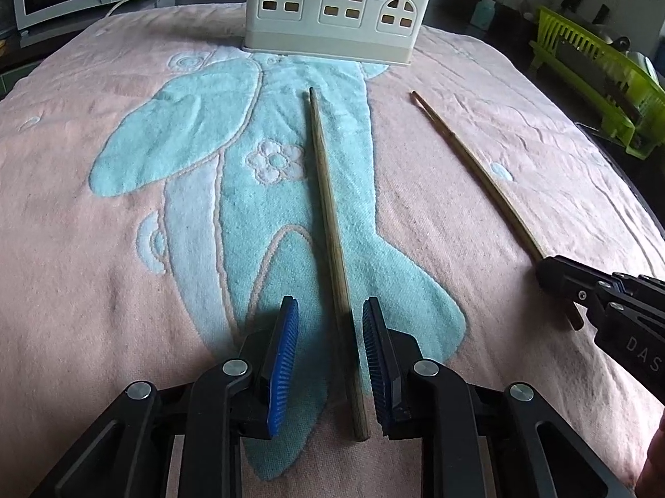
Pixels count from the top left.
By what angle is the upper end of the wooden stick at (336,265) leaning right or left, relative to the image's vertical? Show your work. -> Ends: upper (311,87); lower (361,441)
Result: 8° left.
